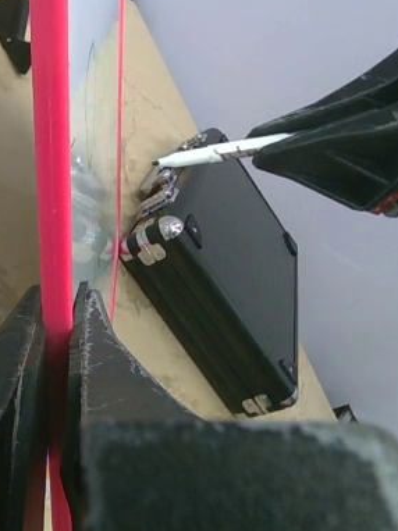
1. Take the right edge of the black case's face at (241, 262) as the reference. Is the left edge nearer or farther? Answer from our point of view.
nearer
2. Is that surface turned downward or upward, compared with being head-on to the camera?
up
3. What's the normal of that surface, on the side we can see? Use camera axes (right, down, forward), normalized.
(0.83, -0.40, -0.39)
